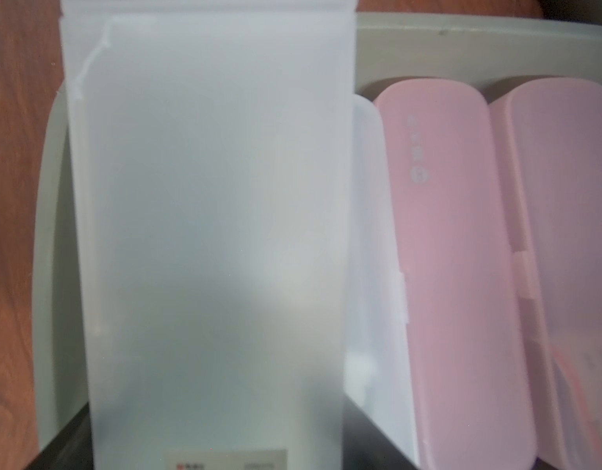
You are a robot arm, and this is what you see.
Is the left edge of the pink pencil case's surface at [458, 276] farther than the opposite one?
No.
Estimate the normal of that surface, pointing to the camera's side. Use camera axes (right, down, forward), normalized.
[0.32, -0.09, -0.94]
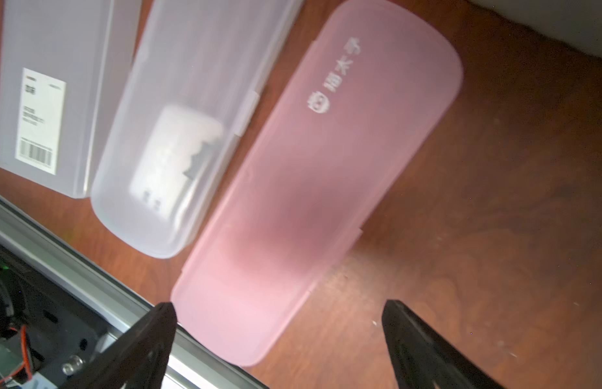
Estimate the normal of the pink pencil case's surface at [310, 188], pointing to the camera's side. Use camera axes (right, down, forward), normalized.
[-0.06, 0.13, -0.99]
